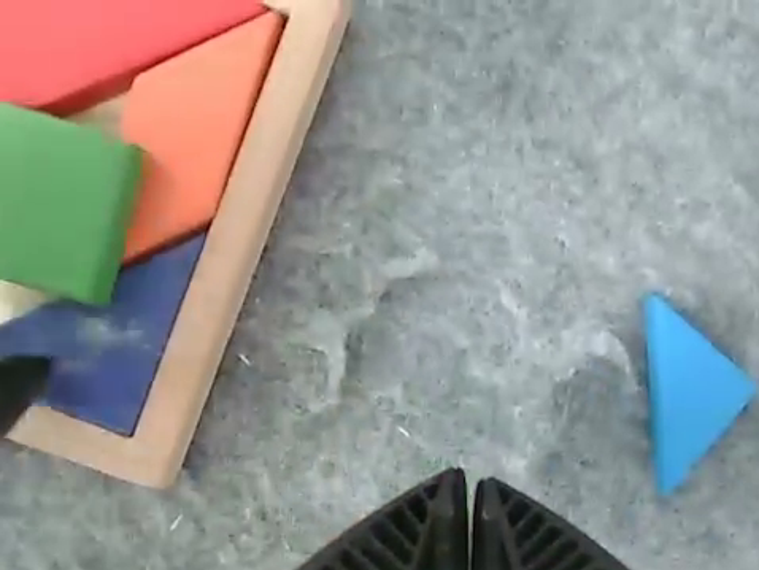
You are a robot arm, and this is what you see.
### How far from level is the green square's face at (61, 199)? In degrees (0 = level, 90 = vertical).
10°.

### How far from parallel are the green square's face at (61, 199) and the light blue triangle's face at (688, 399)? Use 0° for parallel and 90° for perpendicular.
8°.

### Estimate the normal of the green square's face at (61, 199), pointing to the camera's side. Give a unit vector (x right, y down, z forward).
(0.00, -0.03, -1.00)

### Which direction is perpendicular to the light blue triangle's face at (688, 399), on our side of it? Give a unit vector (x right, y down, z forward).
(-0.13, -0.09, -0.99)

